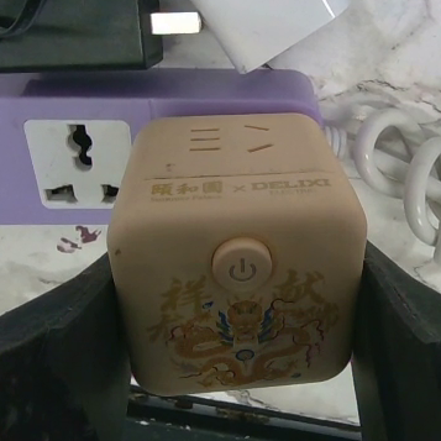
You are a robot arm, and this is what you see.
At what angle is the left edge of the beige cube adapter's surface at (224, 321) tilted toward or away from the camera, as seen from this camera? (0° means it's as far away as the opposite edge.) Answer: toward by 3°
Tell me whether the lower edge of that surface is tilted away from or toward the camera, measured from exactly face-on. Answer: away
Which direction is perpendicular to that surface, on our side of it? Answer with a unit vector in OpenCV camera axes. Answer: [0.03, 0.51, -0.86]
